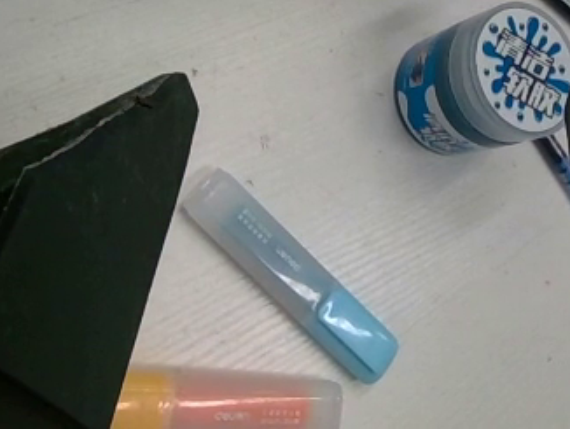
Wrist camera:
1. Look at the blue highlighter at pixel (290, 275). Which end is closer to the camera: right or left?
the left end
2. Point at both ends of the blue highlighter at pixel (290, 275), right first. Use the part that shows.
(386, 369) and (199, 185)
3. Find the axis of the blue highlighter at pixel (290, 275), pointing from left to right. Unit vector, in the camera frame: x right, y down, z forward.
(0.71, 0.69, 0.14)
